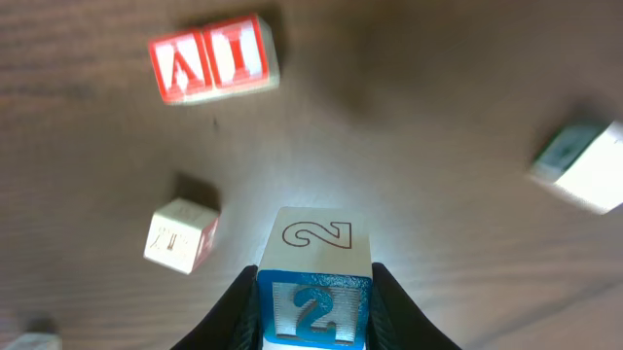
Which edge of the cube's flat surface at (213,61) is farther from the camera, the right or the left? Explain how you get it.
Normal (right, down, forward): x=-0.09, y=0.22, z=-0.97
Result: Left.

